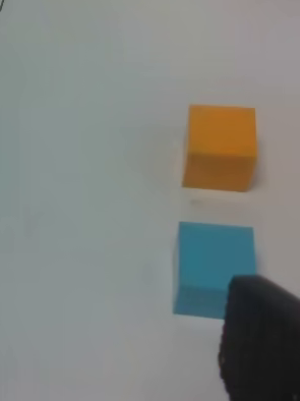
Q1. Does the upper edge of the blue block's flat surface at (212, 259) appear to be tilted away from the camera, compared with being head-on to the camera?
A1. Yes

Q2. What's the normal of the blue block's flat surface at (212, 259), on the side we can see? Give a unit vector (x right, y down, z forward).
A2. [0.06, -0.53, -0.84]

